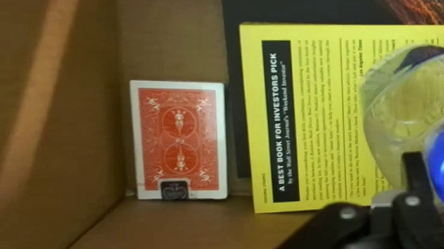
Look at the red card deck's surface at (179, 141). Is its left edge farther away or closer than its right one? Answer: farther away
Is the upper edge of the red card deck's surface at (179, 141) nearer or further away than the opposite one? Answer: nearer
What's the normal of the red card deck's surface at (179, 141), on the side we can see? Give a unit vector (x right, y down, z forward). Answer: [-0.18, 0.15, -0.97]
